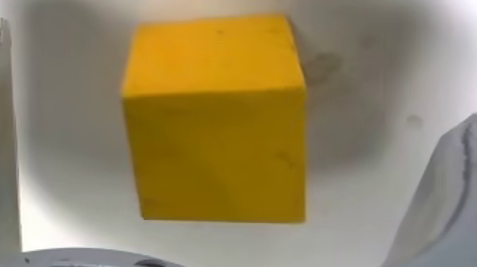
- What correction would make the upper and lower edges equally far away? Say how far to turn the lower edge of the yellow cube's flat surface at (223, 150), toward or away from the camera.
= Turn it 34 deg toward the camera
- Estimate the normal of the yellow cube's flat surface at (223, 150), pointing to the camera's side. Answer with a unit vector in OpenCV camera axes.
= [0.04, 0.54, -0.84]
